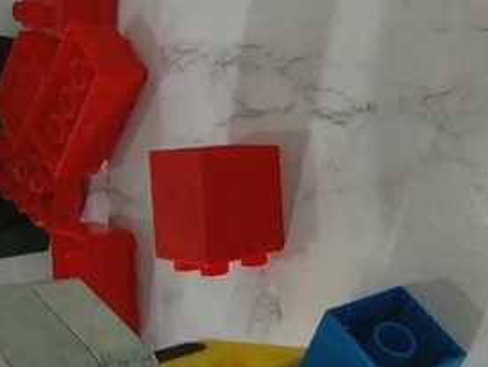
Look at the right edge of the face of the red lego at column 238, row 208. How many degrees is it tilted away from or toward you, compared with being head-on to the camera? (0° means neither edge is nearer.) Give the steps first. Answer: Normal (right, down, forward): [0.54, 0.05, -0.84]
Result: Away by 33 deg
